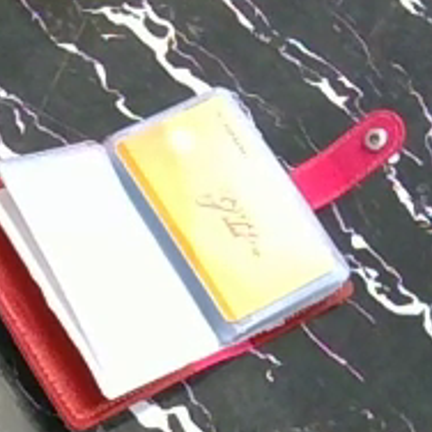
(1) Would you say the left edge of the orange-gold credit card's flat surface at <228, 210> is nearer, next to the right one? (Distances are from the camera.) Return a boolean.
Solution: True
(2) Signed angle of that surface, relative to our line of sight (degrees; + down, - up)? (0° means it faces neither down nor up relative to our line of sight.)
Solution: -30
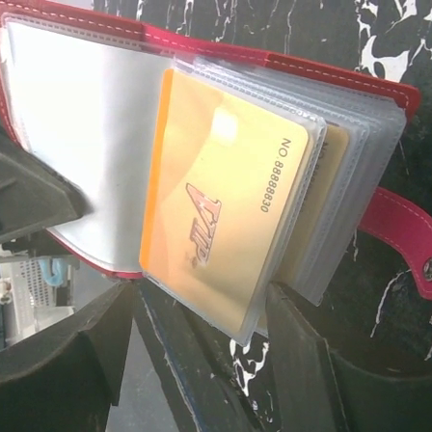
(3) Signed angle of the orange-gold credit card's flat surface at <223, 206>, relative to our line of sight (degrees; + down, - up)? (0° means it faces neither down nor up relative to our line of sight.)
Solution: 19
